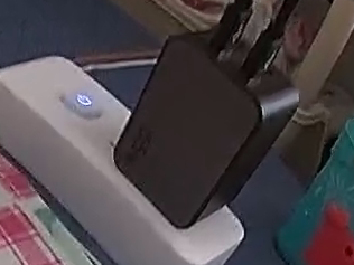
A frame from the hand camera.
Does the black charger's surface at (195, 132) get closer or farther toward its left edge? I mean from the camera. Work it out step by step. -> Normal (right, down, forward): (-0.50, 0.30, -0.81)
Result: farther
